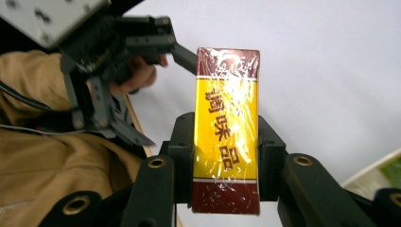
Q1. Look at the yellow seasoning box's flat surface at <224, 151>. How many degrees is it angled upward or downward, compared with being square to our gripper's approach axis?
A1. 27 deg upward

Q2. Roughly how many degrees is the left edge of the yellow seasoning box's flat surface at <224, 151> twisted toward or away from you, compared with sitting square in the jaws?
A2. 3 deg away from me

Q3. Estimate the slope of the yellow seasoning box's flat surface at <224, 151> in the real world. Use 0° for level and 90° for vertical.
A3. 21 deg

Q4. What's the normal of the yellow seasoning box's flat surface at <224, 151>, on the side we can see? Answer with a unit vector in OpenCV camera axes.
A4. x=-0.05, y=-0.16, z=-0.99

